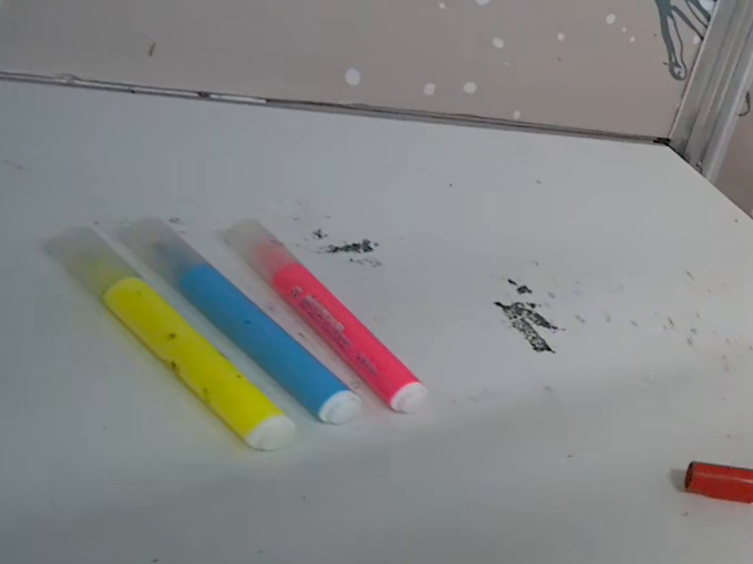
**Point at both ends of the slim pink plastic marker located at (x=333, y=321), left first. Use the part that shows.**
(x=236, y=224) and (x=419, y=406)

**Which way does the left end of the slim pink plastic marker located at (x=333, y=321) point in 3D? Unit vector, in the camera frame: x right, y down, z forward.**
x=-0.45, y=-0.54, z=0.71

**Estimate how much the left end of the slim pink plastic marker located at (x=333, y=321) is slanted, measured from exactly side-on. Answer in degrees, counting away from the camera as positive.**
46

